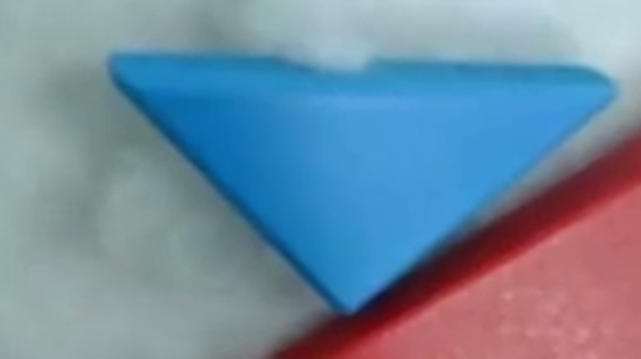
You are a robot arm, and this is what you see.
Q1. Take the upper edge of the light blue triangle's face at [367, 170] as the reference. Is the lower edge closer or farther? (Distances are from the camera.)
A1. farther

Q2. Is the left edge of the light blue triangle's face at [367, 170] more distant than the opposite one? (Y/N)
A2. N

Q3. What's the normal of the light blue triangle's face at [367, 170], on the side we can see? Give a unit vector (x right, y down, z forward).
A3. [0.19, 0.31, -0.93]

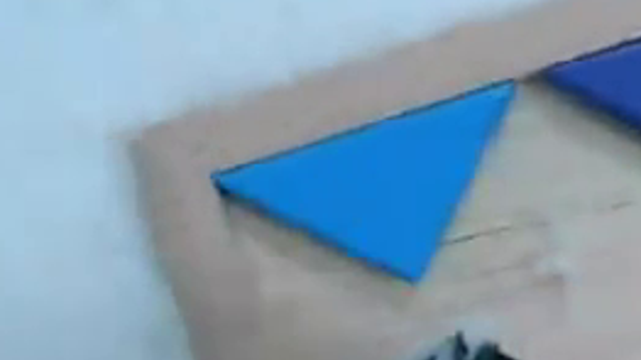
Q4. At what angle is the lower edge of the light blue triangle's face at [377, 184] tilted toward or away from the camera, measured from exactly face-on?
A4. 0 deg

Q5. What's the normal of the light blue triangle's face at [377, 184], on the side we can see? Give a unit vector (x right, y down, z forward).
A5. [-0.21, 0.00, -0.98]

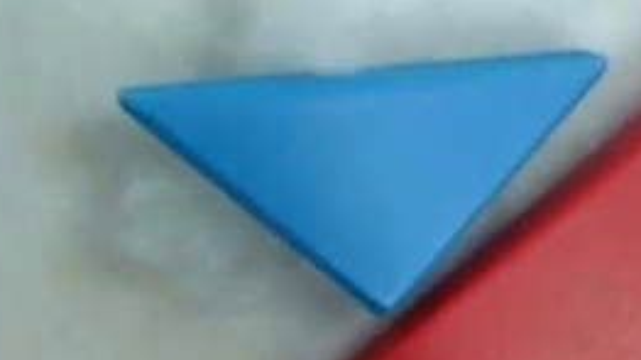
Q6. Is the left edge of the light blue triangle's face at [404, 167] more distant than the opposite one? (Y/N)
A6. N

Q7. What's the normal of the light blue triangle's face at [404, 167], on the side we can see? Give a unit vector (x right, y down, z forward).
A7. [0.13, 0.17, -0.98]

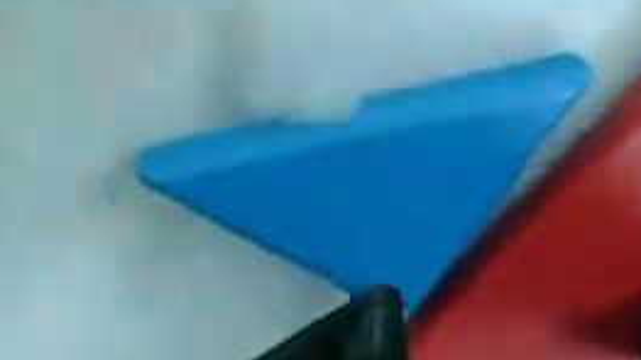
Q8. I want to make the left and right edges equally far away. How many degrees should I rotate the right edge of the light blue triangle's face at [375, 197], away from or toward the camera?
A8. turn it away from the camera by 2 deg

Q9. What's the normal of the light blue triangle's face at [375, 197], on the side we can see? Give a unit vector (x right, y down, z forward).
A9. [-0.08, 0.34, -0.94]

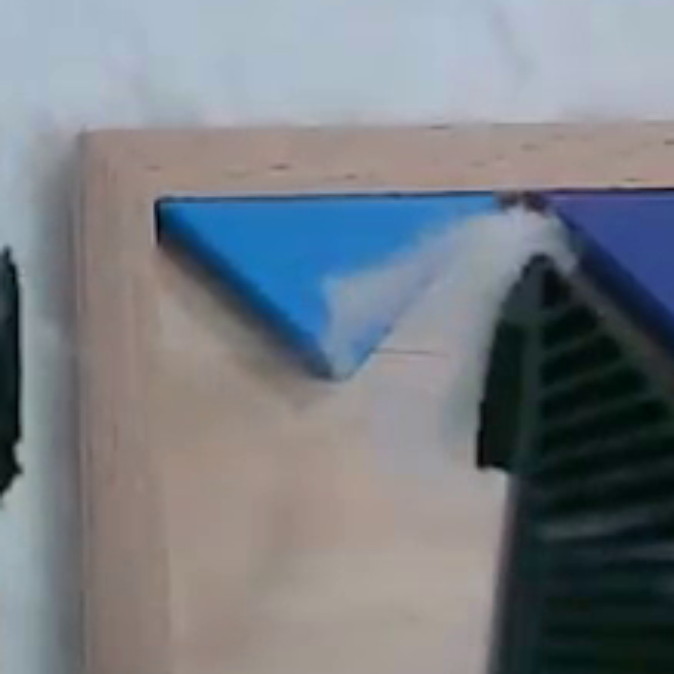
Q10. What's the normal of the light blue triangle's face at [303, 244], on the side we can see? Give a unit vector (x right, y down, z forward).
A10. [0.25, -0.13, -0.96]

